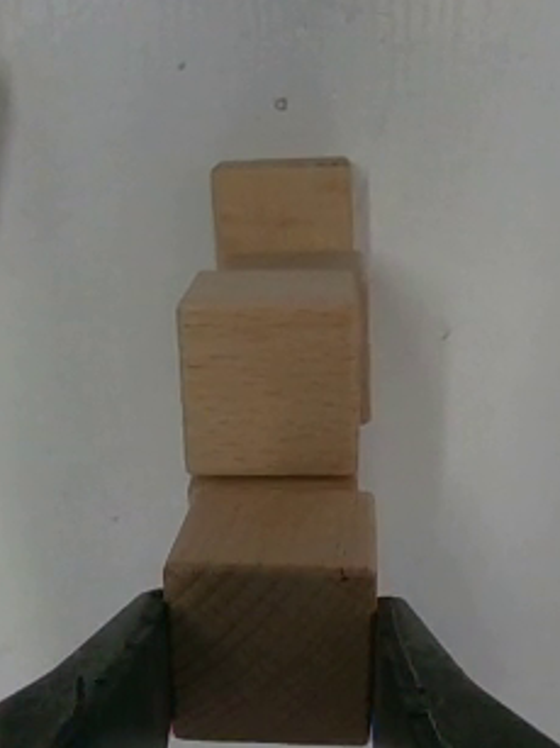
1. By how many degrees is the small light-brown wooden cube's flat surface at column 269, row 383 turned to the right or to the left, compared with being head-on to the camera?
Left by 4°.
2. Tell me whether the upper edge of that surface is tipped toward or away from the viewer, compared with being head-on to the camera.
Toward.
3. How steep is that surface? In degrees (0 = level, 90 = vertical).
2°.
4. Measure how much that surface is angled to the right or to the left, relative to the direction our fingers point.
Left by 1°.
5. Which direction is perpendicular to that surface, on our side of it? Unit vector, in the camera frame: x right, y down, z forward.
(-0.06, 0.26, -0.96)
